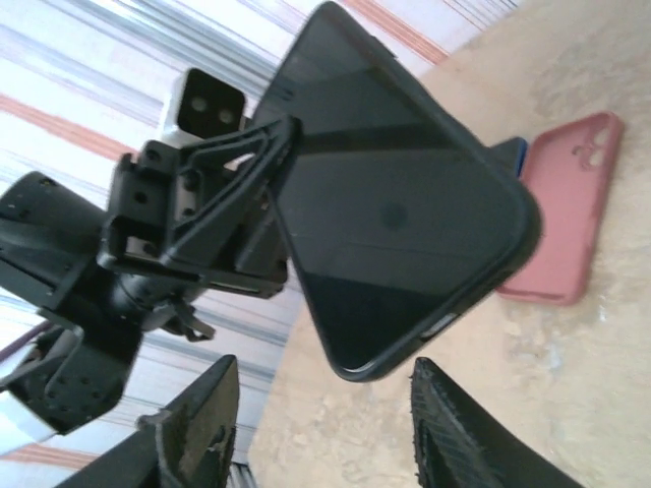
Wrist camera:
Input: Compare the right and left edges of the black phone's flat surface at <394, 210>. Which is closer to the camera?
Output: the right edge
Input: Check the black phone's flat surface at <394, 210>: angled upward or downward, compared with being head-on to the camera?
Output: upward
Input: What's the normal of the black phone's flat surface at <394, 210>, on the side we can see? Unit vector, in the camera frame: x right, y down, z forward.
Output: x=-0.75, y=-0.21, z=-0.63
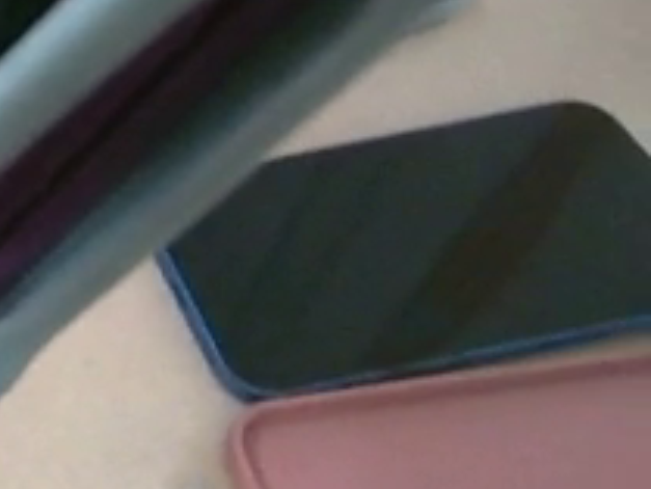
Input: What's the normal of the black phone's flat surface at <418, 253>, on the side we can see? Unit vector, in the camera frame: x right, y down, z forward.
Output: x=0.33, y=-0.53, z=-0.78
